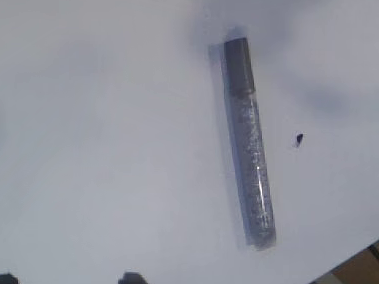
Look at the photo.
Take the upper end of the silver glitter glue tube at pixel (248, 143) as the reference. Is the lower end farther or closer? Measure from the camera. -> Farther.
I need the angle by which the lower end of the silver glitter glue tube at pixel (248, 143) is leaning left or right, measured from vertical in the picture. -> Right by 8°.
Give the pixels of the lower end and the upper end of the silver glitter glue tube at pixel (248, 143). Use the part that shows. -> (263, 247) and (234, 39)
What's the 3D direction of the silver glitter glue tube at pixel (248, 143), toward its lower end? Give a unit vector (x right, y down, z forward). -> (0.16, 0.98, 0.12)
